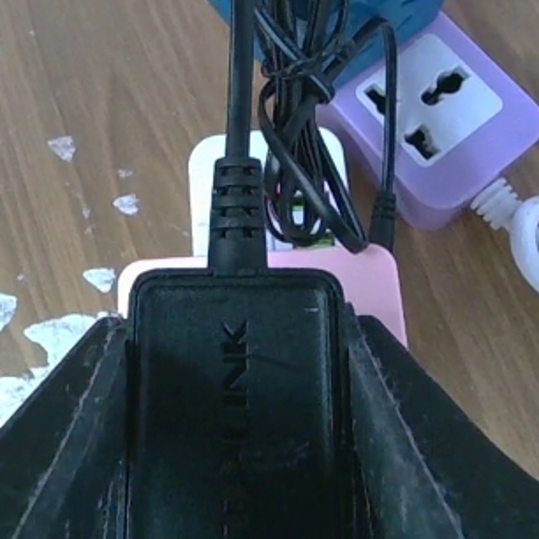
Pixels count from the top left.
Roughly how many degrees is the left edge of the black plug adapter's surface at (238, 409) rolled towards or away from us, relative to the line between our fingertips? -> away from us by 5 deg
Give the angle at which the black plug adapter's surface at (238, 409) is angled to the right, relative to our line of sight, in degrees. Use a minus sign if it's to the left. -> -5
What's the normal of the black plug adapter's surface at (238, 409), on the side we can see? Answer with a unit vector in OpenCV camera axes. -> x=-0.05, y=-0.07, z=-1.00
